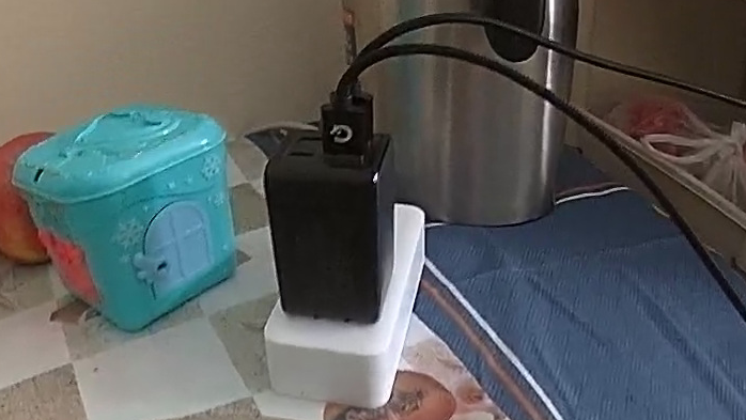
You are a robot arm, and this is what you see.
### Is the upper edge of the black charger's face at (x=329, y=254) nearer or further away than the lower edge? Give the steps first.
Normal (right, down, forward): x=-0.14, y=0.51, z=-0.85
Result: Nearer.

